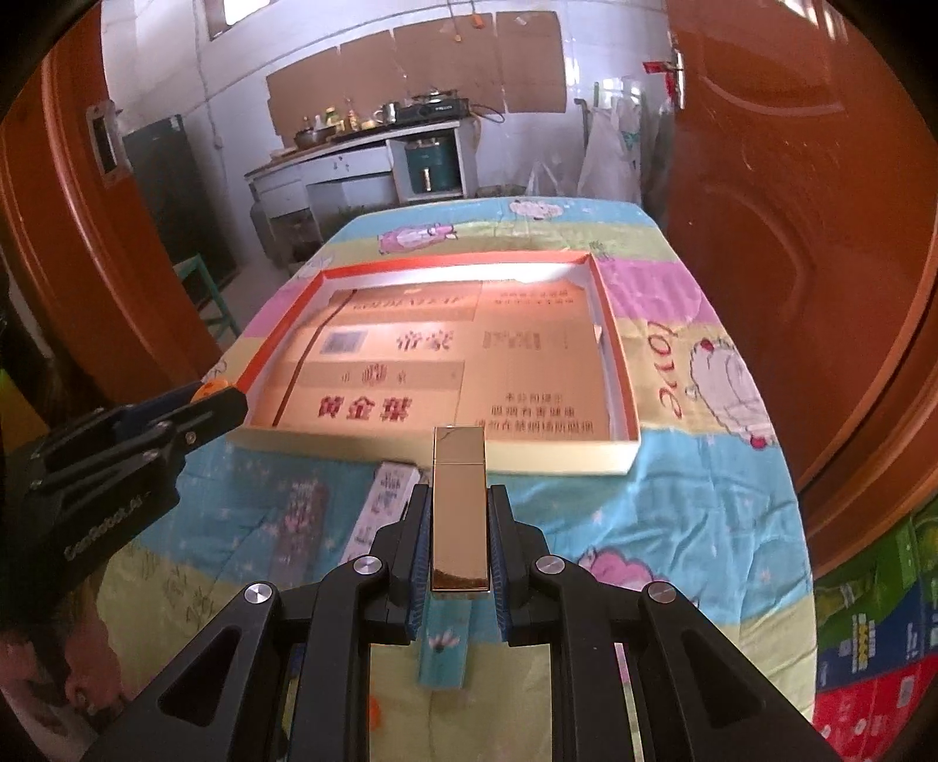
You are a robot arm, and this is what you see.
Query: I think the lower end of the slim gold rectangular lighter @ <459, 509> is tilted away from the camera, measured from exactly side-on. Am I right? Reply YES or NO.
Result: NO
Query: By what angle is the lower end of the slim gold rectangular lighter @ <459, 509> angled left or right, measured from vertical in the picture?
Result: 2 deg right
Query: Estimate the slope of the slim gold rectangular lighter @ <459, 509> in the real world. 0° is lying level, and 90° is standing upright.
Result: 1 deg
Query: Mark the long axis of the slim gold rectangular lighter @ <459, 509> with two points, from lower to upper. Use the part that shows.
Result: <462, 591> and <457, 426>
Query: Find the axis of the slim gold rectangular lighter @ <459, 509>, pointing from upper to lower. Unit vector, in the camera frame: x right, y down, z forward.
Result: [0.04, 0.69, -0.72]
